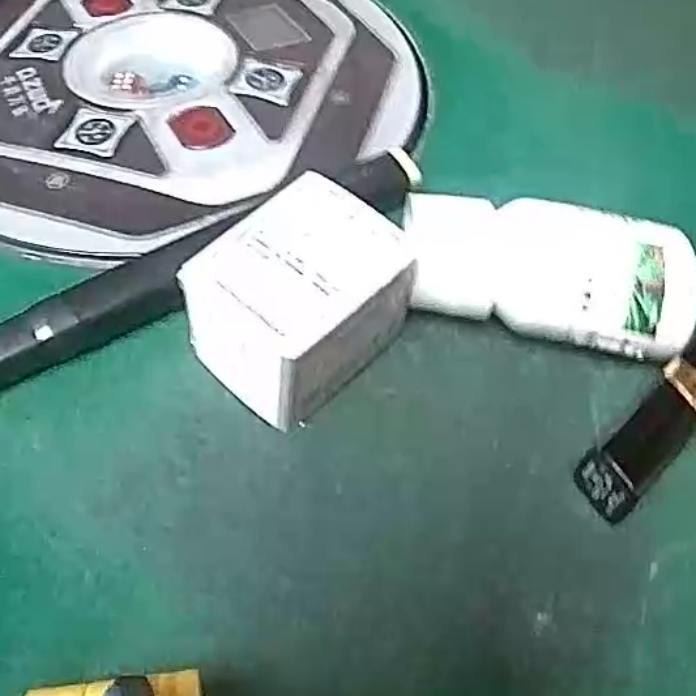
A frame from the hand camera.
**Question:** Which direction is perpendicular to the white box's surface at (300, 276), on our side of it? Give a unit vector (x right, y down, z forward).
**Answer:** x=0.13, y=-0.55, z=-0.82

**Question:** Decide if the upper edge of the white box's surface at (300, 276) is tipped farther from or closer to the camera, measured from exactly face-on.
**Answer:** Farther.

